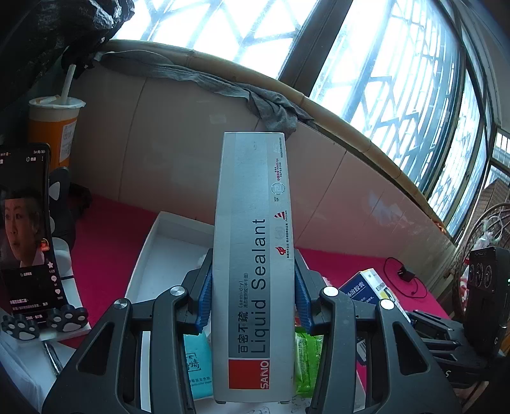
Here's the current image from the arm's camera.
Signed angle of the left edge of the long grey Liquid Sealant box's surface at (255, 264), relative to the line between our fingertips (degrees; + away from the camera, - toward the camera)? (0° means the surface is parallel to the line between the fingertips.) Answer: 3
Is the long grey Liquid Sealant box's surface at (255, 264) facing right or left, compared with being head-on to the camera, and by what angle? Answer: Left by 2 degrees.
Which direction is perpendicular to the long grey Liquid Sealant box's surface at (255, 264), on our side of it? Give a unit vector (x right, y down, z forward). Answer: x=-0.03, y=-0.39, z=-0.92
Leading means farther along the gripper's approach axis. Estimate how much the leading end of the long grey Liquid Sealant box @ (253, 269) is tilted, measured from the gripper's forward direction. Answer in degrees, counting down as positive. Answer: -52
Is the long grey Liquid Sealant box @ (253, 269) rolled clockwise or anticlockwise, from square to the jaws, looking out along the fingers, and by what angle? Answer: Clockwise by 1 degree.
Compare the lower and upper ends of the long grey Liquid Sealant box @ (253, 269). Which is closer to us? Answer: Lower.
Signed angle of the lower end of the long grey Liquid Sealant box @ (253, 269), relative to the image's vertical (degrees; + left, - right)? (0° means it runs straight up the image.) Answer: 1
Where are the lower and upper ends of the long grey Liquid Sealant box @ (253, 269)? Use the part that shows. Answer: (251, 403) and (255, 132)
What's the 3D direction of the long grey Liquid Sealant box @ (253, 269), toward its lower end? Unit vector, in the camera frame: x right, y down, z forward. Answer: x=-0.01, y=0.92, z=-0.39
